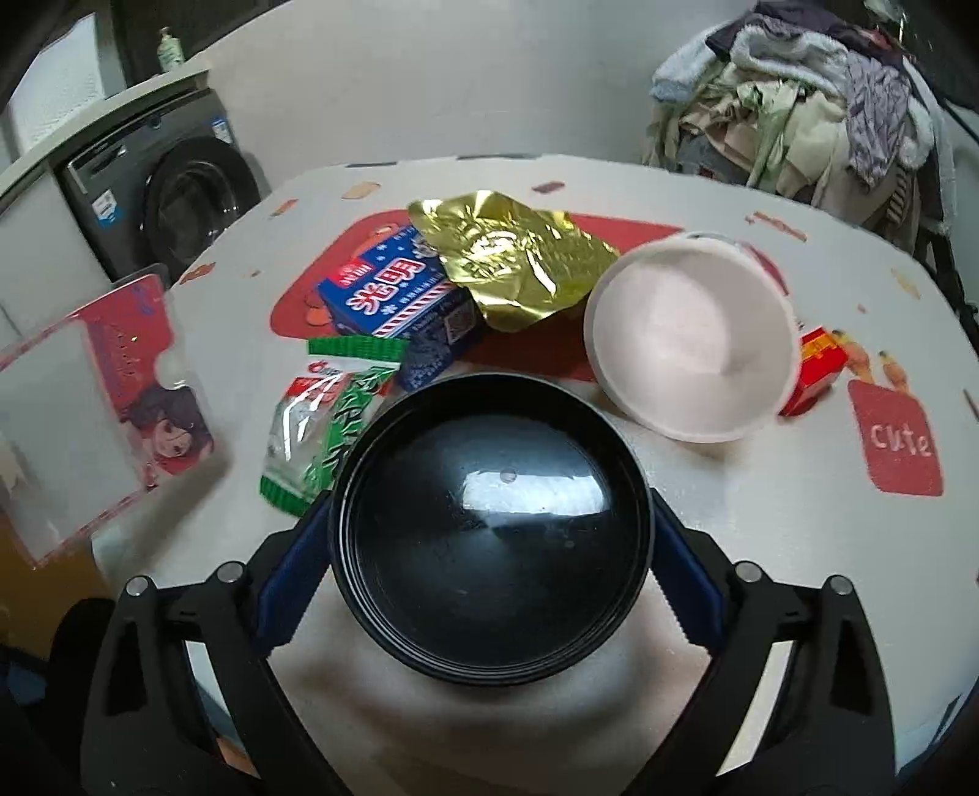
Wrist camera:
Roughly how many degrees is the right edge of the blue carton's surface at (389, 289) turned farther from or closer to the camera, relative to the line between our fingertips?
Closer by 8°.

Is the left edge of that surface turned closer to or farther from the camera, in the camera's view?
Farther.

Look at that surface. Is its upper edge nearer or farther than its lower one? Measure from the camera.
Farther.

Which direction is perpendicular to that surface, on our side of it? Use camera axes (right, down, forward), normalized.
(-0.13, -0.58, -0.81)

